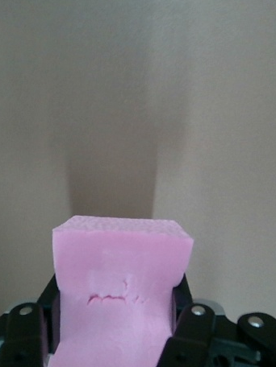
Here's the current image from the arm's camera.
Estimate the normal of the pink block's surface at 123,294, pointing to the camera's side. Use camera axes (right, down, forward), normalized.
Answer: [0.05, 0.13, -0.99]
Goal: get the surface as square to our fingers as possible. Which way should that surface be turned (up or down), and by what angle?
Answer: Turn it up by 1 degree
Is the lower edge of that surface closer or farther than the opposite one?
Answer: Farther
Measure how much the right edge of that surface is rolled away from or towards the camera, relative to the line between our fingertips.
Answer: Away by 3 degrees
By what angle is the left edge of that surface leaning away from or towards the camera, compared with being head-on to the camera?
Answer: 0 degrees
